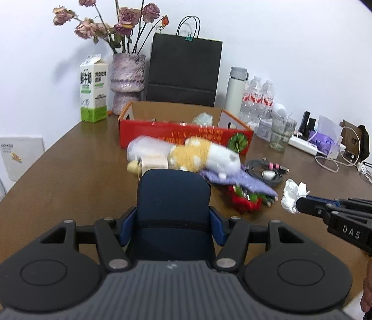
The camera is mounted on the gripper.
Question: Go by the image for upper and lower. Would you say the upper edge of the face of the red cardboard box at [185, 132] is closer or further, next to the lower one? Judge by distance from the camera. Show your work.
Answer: Normal (right, down, forward): (0.16, 0.51, -0.85)
Result: closer

